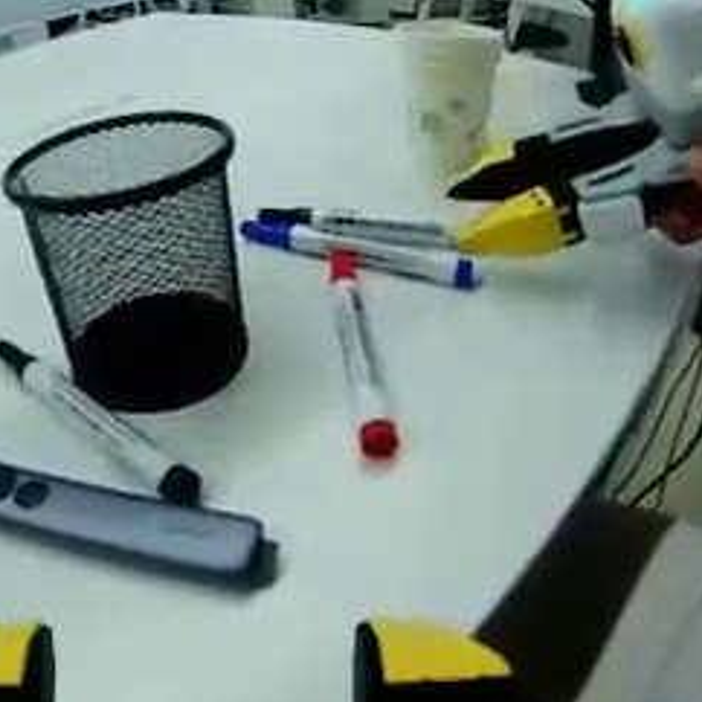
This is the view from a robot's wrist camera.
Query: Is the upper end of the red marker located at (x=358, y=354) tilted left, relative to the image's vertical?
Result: yep
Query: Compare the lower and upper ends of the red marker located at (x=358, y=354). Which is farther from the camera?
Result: upper
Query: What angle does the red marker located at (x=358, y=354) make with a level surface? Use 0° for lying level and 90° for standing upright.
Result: 0°
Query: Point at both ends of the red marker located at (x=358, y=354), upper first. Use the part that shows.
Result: (x=334, y=251) and (x=380, y=459)
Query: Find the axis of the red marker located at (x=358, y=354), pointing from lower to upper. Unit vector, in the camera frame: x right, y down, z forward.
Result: [-0.14, -0.64, 0.76]
